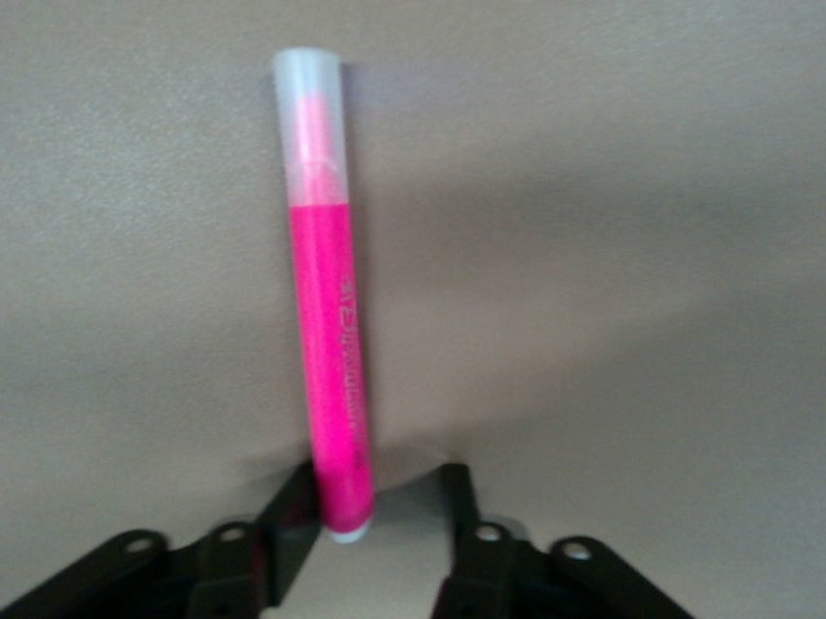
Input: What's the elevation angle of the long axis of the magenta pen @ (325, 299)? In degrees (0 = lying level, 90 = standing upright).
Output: 2°
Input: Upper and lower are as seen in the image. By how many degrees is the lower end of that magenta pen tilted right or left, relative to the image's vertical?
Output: 5° right
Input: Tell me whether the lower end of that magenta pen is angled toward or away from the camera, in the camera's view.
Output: away
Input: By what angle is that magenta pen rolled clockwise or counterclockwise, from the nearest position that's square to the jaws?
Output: 2° counterclockwise
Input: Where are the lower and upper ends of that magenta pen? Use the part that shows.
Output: (346, 542) and (306, 48)
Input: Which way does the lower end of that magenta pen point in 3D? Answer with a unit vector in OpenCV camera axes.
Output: x=0.04, y=0.98, z=0.20
